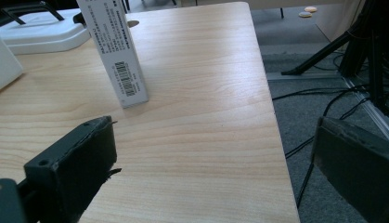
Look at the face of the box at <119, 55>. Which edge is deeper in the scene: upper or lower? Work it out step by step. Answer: Normal (right, down, forward): (0.28, 0.60, -0.75)
Result: lower
